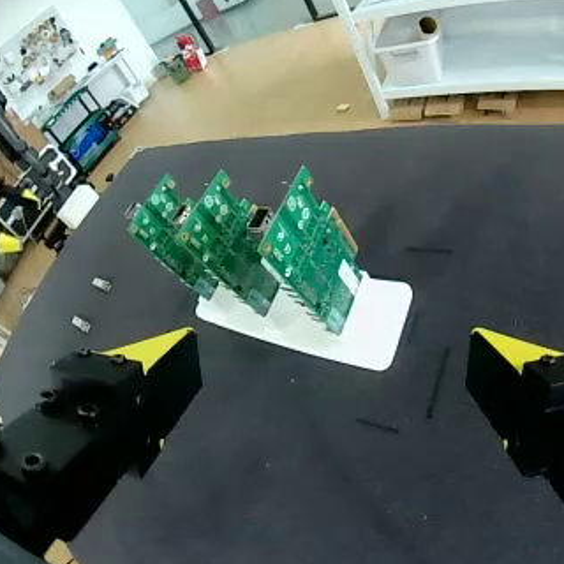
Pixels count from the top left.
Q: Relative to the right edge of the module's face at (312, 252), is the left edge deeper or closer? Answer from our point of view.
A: Closer.
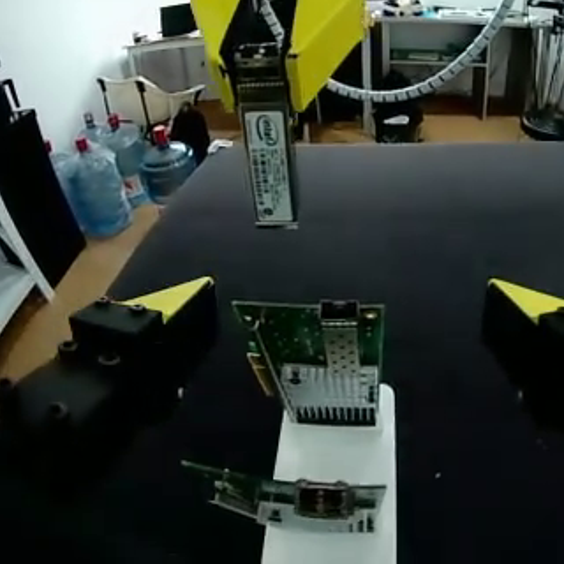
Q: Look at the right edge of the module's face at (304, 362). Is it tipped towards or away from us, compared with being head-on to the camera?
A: Towards us.
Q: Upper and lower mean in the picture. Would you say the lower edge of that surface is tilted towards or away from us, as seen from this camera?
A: Away from us.
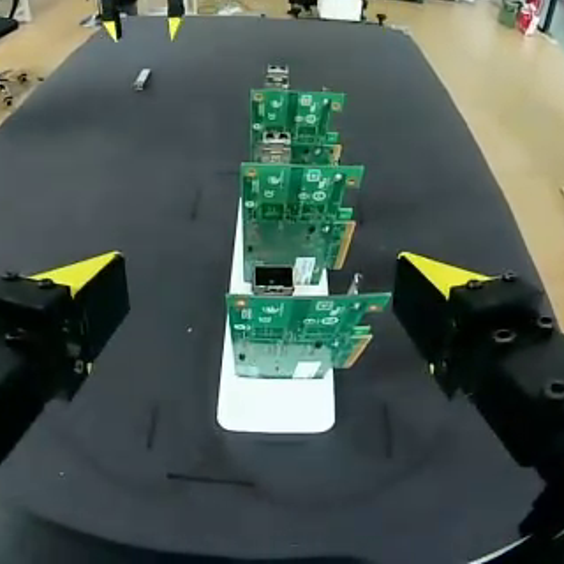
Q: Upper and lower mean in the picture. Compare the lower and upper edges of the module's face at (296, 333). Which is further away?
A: The lower edge.
